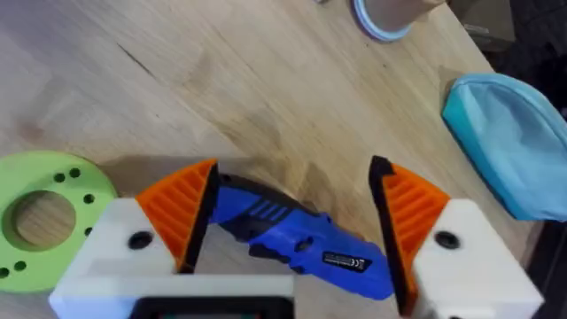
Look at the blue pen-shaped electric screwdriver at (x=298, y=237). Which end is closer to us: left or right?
left

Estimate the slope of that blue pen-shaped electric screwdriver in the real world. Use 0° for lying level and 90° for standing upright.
8°

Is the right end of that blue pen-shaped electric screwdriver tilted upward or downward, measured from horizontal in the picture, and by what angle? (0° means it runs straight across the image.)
down by 26°

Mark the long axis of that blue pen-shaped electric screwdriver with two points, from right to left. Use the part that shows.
(x=395, y=285) and (x=210, y=193)

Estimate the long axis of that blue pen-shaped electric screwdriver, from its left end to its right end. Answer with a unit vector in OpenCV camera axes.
[0.85, 0.47, 0.22]

